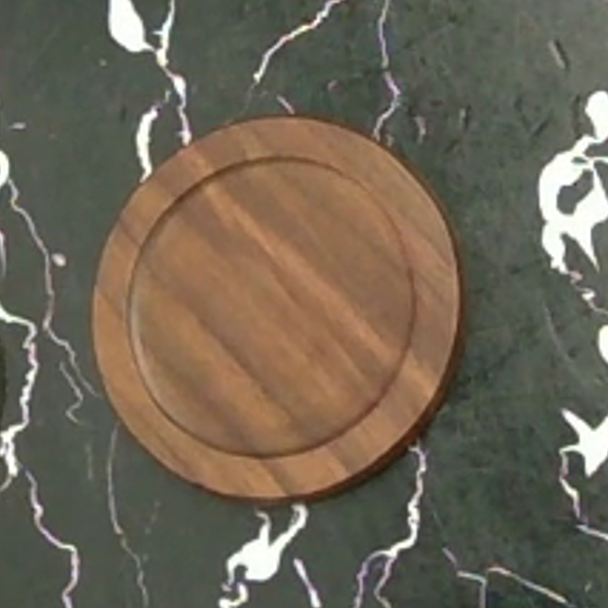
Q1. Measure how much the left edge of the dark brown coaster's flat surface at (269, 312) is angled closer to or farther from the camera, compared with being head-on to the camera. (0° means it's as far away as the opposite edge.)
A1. 19° farther from the camera.

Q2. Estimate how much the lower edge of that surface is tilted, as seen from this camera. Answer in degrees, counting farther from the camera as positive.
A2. -7

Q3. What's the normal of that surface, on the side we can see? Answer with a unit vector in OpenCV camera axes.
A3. (-0.30, -0.13, -0.95)

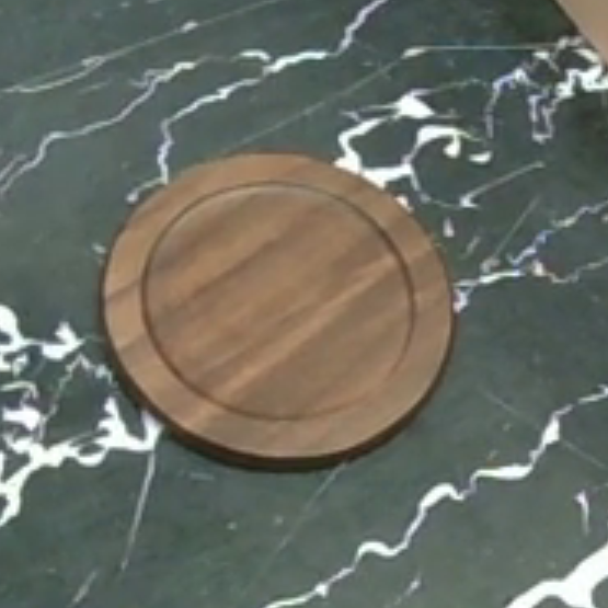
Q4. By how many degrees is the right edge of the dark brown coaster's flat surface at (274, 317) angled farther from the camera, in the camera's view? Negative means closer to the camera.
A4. 4

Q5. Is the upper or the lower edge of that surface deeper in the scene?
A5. The upper edge.

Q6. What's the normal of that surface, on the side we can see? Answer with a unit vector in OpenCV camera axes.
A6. (0.09, -0.47, -0.88)

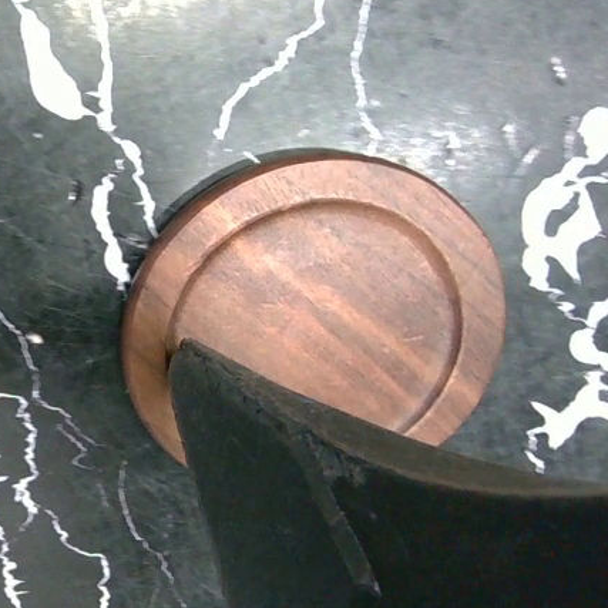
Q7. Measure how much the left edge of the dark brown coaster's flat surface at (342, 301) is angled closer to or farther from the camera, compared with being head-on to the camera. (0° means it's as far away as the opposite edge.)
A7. 18° closer to the camera.

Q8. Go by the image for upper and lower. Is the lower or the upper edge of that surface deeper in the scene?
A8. The lower edge.

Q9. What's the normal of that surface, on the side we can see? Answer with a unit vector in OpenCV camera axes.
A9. (0.25, 0.30, -0.92)

